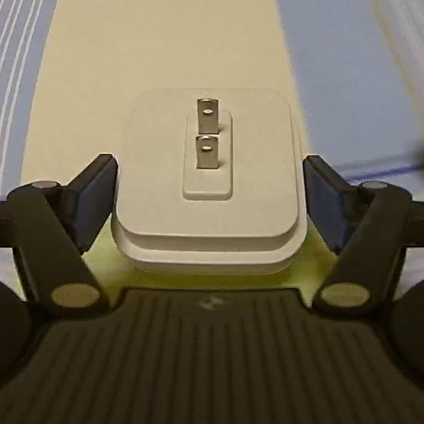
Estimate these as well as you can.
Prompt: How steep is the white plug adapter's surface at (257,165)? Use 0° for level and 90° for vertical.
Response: 3°

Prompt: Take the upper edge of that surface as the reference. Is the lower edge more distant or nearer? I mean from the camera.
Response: nearer

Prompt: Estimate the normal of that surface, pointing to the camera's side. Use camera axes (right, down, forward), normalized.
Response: x=0.00, y=-0.41, z=-0.91

